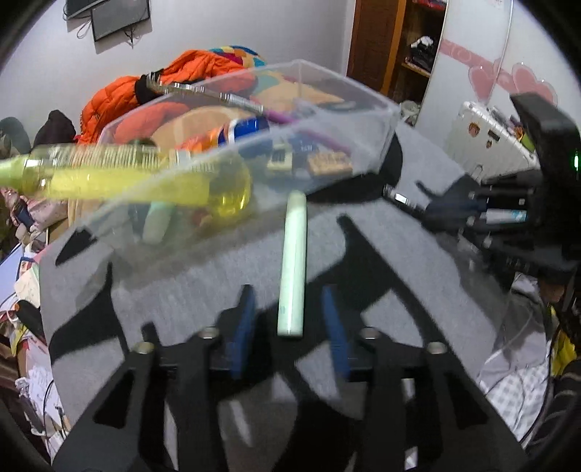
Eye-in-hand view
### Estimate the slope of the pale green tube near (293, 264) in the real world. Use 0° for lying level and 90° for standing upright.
1 degree

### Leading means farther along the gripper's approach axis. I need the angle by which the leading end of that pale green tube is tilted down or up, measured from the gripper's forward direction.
Up by 41 degrees

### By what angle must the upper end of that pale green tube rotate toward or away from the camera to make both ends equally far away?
Turn it toward the camera by 29 degrees

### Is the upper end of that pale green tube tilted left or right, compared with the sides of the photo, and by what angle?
Right by 3 degrees

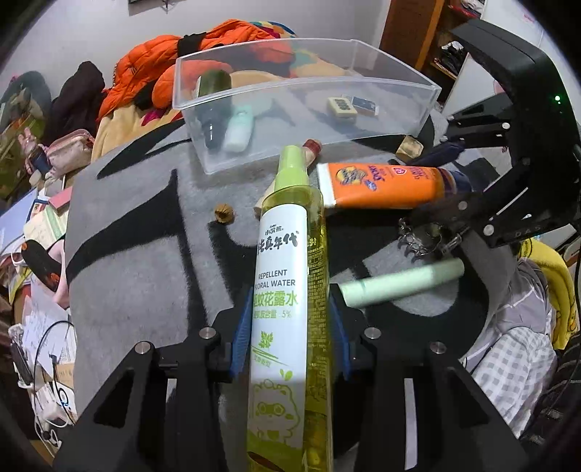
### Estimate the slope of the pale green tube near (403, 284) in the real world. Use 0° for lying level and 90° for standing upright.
3 degrees

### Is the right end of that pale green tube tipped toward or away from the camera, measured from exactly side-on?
Away

